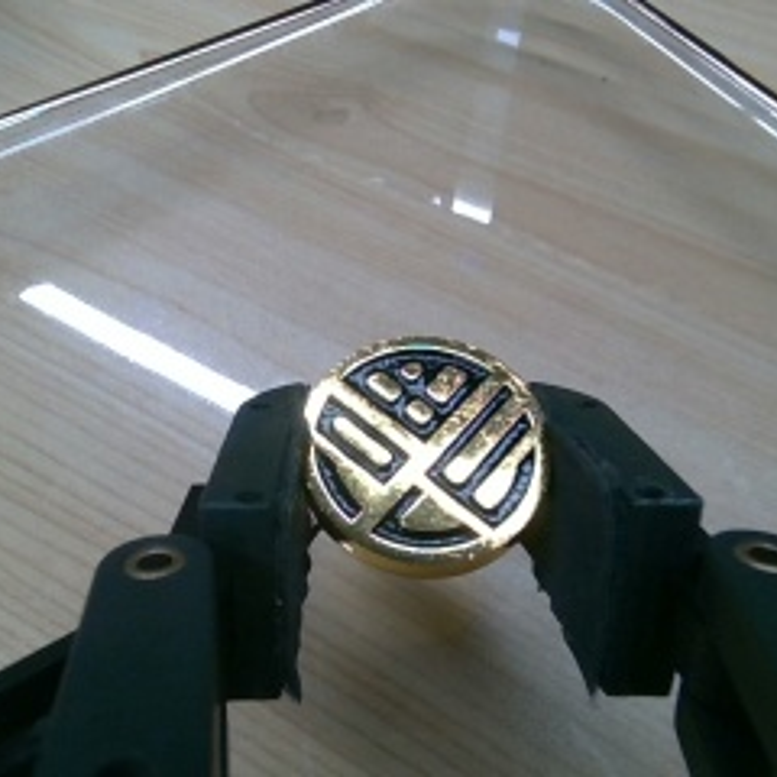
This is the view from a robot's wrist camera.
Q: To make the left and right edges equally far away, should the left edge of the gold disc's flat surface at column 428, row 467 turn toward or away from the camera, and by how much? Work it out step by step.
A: Normal (right, down, forward): (-0.06, -0.48, -0.88)
Result: 0°.
